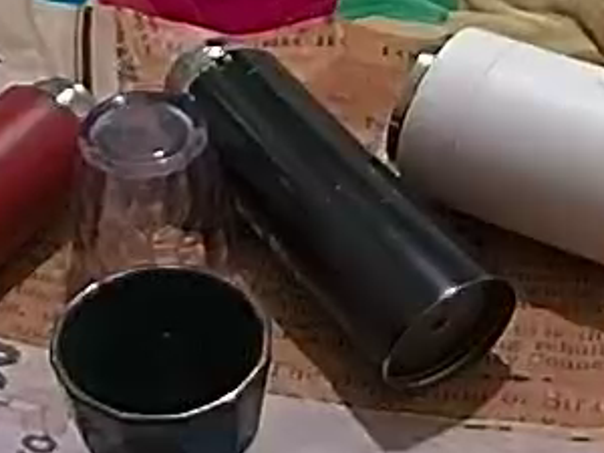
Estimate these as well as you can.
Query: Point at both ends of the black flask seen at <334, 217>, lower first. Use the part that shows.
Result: <465, 376> and <205, 53>
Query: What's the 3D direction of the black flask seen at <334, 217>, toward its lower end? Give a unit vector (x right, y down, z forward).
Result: x=0.48, y=0.66, z=-0.58
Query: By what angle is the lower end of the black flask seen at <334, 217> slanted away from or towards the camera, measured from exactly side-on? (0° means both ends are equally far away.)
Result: Towards by 36°
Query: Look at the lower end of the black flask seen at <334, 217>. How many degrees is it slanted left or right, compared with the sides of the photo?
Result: Right by 39°
